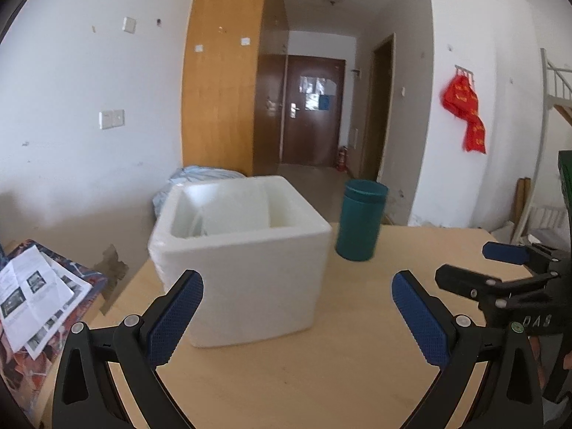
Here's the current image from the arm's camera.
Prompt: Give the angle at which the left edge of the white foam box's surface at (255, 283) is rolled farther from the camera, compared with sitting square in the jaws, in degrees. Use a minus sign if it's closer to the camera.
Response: -20

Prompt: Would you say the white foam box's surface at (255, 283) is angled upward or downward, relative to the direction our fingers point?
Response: downward

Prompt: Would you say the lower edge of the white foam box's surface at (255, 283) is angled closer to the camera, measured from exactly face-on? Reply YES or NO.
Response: NO

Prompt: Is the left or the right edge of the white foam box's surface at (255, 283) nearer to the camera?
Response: the left edge

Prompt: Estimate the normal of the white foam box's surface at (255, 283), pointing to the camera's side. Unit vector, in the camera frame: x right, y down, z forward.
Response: x=0.31, y=0.44, z=-0.84

